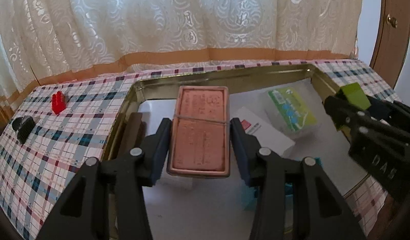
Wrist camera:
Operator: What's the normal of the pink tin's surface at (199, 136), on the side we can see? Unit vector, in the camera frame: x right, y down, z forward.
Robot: [0.02, -0.43, -0.90]
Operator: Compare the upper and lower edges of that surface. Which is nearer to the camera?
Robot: lower
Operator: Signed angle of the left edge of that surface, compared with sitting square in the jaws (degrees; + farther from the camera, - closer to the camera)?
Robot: 1
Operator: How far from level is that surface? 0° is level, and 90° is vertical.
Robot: 17 degrees
